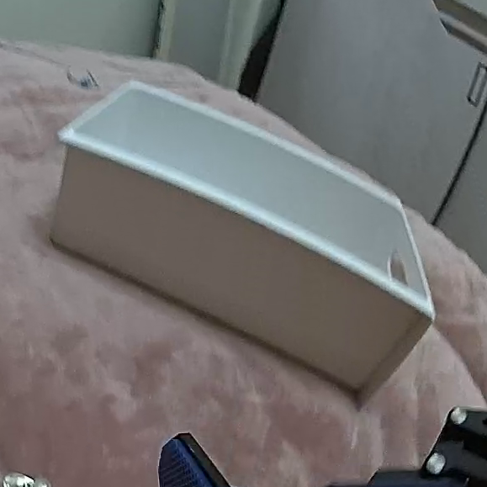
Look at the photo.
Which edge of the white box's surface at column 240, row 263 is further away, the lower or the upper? lower
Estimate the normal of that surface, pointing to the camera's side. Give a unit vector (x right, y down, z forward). [-0.18, 0.54, -0.82]
